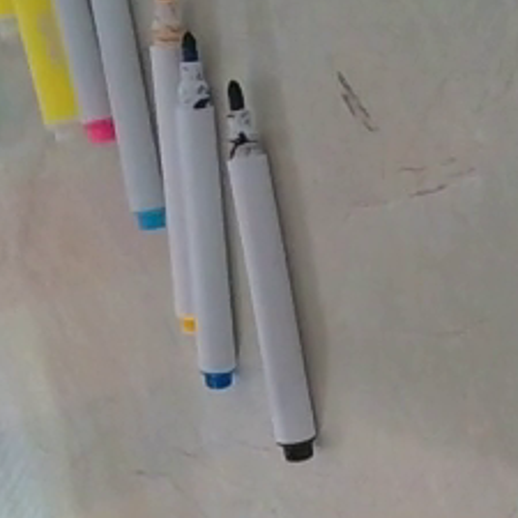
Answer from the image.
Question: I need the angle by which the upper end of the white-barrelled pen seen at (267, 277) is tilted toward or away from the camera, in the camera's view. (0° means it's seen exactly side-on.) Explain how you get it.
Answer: Ends: upper (234, 81); lower (299, 461)
Axis, lower to upper (right, down, forward): x=-0.16, y=-0.98, z=-0.12
Result: Toward the camera by 9°.

